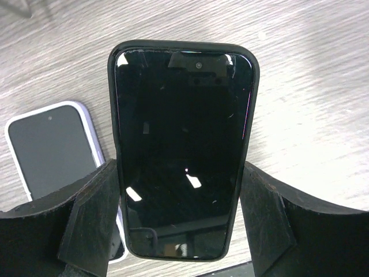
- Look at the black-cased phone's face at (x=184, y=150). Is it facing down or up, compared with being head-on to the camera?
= down
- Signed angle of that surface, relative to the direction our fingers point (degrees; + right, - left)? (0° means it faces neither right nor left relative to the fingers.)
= -2
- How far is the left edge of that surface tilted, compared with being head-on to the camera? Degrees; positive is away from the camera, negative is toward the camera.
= 1
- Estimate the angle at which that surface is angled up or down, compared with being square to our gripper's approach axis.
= 28° up
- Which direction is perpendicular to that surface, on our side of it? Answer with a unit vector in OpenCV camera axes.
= (-0.01, 0.38, -0.93)
